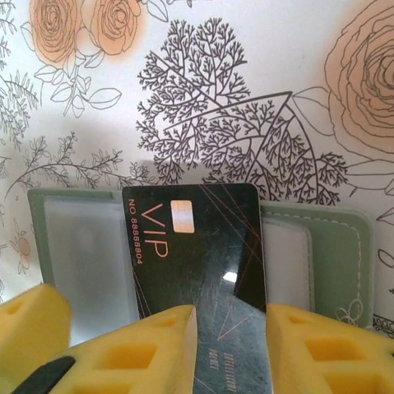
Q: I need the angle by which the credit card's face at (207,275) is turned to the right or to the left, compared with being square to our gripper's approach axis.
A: 26 degrees left.
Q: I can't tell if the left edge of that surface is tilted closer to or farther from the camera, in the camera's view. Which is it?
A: Farther.
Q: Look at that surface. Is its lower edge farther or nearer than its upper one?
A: Farther.
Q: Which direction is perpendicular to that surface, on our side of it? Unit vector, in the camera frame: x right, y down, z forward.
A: (-0.51, 0.20, -0.84)
